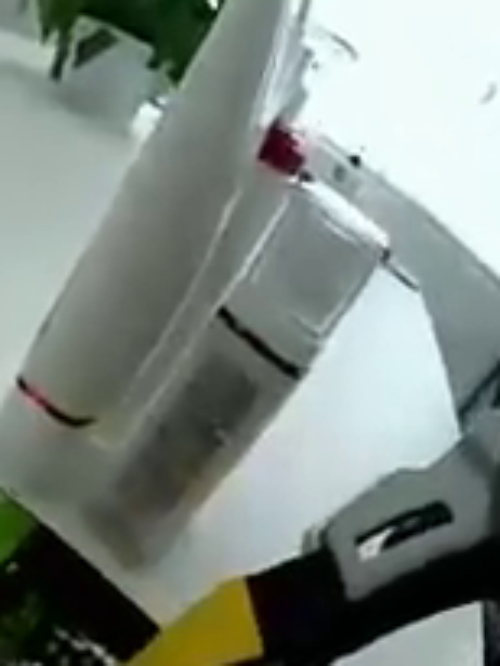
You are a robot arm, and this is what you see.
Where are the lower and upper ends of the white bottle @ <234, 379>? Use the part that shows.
<108, 548> and <345, 203>
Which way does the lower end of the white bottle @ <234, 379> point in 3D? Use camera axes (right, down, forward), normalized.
(-0.56, 0.80, 0.23)
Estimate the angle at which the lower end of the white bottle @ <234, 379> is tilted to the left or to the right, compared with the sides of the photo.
34° left.
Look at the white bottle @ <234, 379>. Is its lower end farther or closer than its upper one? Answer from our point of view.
Farther.
